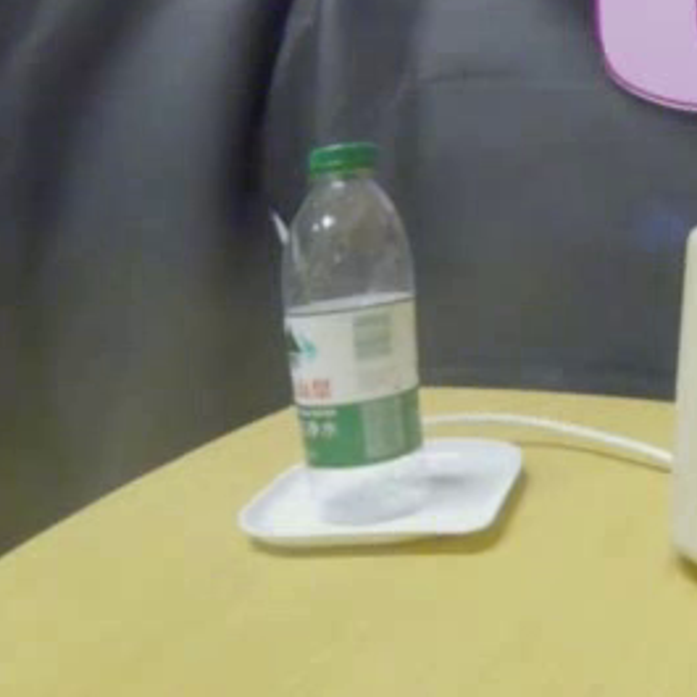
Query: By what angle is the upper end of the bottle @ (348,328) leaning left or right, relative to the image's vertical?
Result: left by 4°
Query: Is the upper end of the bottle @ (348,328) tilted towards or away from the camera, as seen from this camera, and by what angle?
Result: towards by 1°
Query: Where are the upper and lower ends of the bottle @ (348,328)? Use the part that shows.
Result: (345,141) and (369,522)
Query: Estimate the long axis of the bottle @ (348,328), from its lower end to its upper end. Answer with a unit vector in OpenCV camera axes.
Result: (-0.11, -0.99, -0.05)
